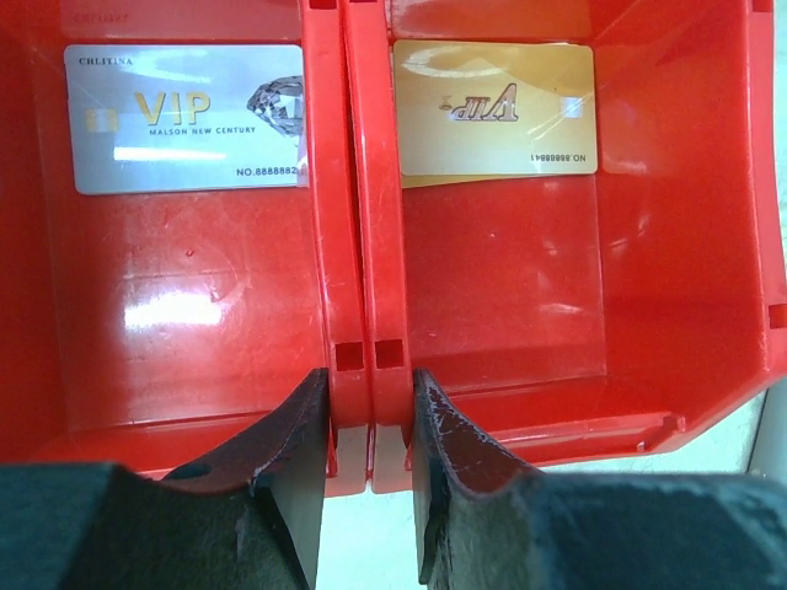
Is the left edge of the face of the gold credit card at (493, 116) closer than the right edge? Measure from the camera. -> Yes
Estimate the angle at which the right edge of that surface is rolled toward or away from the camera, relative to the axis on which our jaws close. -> Away by 6°
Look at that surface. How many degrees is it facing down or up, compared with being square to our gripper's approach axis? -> Up by 44°
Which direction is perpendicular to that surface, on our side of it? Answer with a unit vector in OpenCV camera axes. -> [0.11, 0.06, -0.99]
